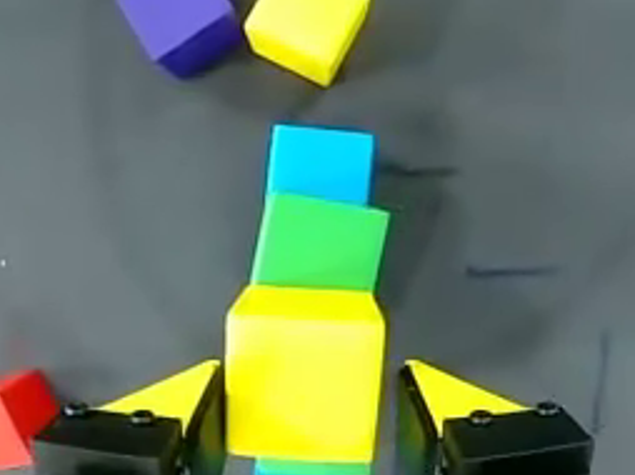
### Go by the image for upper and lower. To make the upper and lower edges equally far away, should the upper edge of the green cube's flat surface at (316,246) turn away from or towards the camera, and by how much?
Turn it 7° away from the camera

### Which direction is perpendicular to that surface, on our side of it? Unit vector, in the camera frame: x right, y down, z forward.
(-0.02, 0.11, -0.99)

